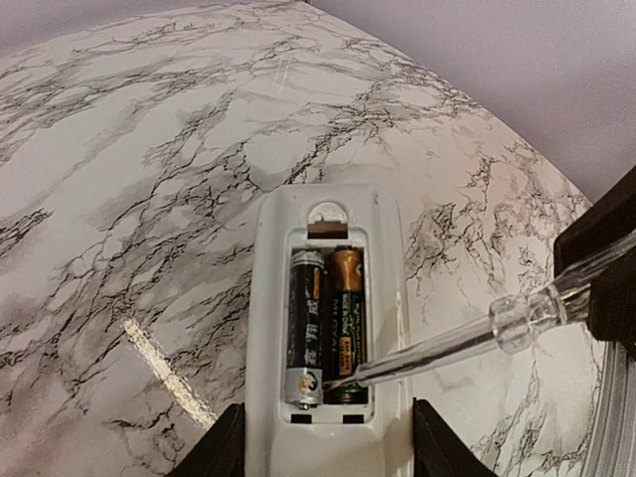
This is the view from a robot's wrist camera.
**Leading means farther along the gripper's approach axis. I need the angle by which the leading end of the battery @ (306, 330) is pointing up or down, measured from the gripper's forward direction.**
38° up

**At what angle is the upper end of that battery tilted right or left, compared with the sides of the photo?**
3° right

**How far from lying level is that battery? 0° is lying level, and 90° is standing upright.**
8°

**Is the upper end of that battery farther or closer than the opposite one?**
farther

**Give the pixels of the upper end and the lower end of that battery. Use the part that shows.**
(310, 250) and (301, 409)

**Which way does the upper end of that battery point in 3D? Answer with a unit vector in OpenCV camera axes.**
(0.04, -0.87, 0.49)

